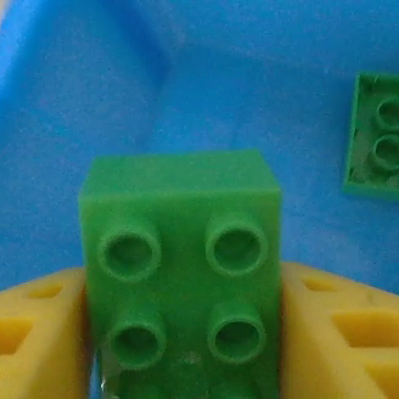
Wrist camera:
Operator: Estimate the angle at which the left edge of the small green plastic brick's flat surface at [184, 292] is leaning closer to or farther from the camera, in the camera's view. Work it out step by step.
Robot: Normal (right, down, forward): x=0.06, y=0.40, z=-0.92
Result: Closer by 2°
